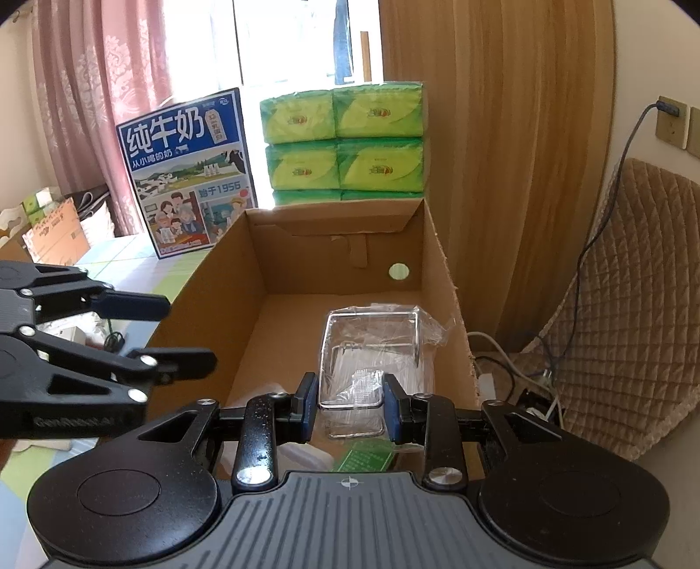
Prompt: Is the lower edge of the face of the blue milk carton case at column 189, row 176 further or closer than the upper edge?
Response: Further

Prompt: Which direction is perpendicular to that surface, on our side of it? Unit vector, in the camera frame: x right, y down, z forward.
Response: [0.18, 0.58, -0.80]

